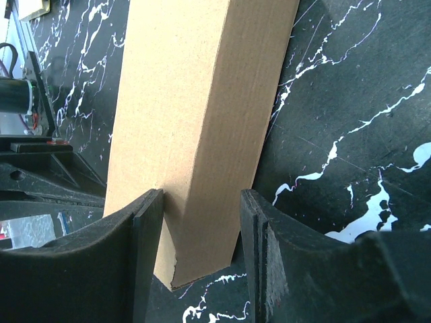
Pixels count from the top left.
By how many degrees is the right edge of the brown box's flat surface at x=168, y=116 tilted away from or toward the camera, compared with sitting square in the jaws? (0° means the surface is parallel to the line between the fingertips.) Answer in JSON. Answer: {"direction": "toward", "degrees": 44}
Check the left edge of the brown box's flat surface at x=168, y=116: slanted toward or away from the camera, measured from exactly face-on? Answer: Away
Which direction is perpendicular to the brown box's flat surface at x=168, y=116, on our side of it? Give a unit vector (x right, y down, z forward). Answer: x=-0.67, y=0.02, z=-0.74
